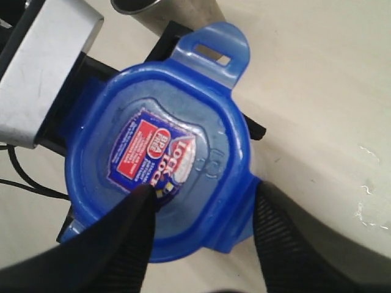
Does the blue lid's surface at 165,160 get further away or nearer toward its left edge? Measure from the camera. Further away.
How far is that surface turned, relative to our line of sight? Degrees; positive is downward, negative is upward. -6
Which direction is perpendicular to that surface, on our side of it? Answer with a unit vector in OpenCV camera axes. x=-0.38, y=-0.14, z=-0.91
